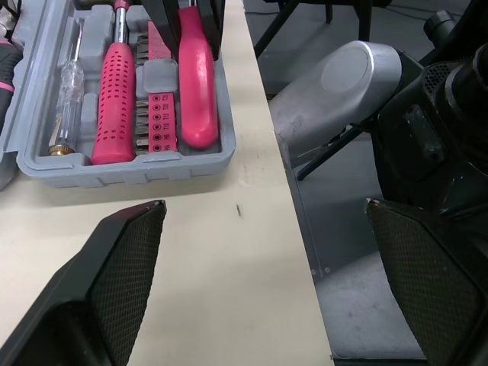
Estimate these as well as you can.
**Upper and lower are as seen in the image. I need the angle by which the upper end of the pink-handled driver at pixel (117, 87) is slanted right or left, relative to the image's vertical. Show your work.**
Ends: upper (123, 0); lower (112, 165)
Result: Right by 4 deg

